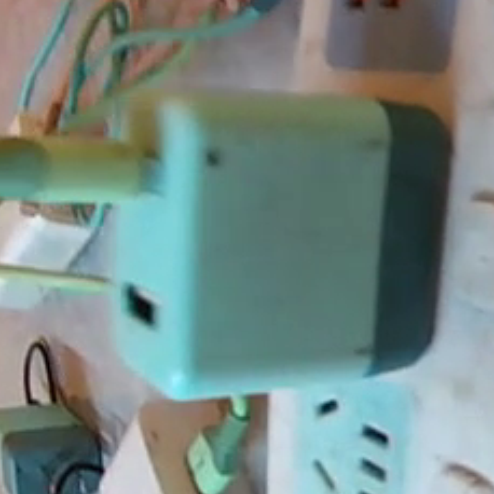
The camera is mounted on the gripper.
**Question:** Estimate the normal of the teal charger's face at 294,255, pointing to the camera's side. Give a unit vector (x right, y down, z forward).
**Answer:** x=0.44, y=0.20, z=-0.87

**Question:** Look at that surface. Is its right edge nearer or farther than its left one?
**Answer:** Farther

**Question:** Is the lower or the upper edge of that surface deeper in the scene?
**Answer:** Lower

